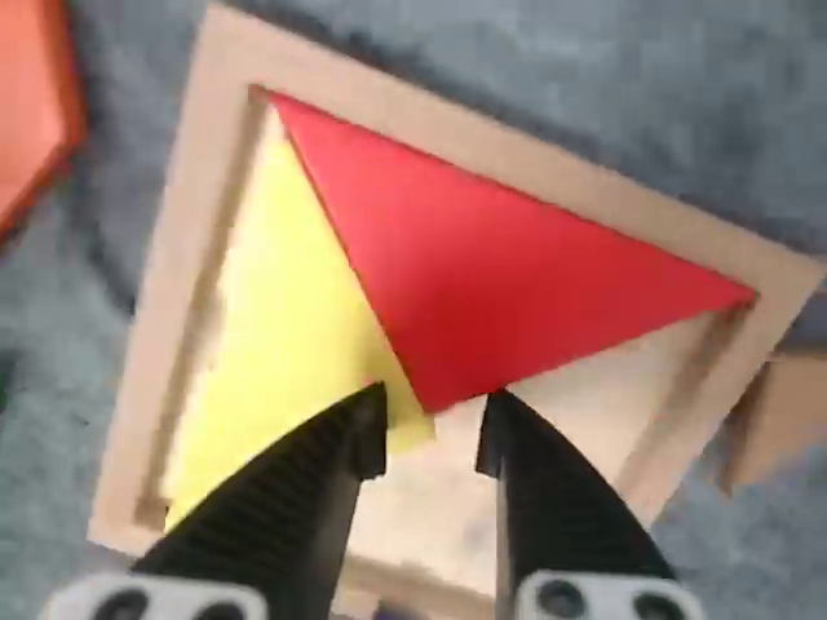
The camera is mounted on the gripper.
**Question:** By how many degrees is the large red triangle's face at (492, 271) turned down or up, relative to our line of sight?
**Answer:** down by 20°

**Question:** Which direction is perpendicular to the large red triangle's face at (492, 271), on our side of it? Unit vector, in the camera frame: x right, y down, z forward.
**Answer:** (-0.05, 0.40, -0.92)

